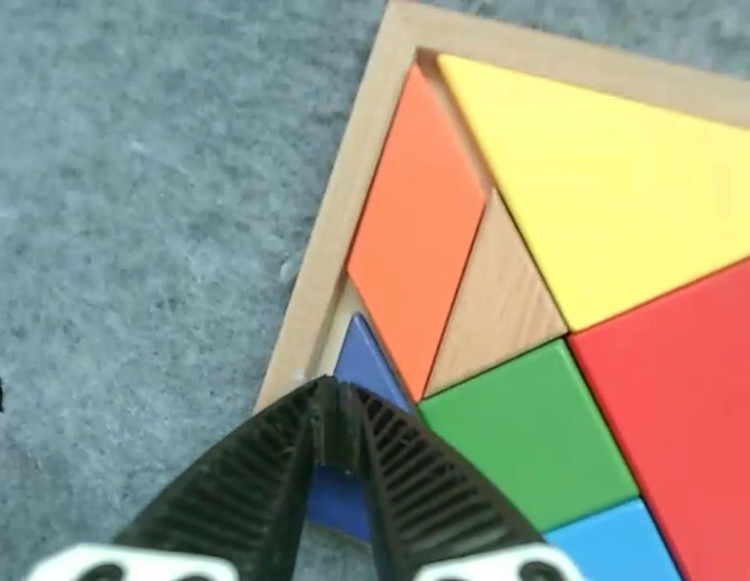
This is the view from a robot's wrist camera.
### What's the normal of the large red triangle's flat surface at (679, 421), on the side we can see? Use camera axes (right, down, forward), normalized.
[-0.21, -0.01, -0.98]

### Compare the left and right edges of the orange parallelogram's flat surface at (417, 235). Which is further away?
left

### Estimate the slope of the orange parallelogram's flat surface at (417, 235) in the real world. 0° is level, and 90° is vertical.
4 degrees

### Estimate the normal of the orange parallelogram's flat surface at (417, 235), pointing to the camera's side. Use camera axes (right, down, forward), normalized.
[-0.23, -0.02, -0.97]

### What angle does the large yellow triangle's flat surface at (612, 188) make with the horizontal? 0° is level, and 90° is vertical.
3 degrees

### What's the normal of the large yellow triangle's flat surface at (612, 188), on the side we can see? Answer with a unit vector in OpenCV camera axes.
[-0.23, -0.02, -0.97]

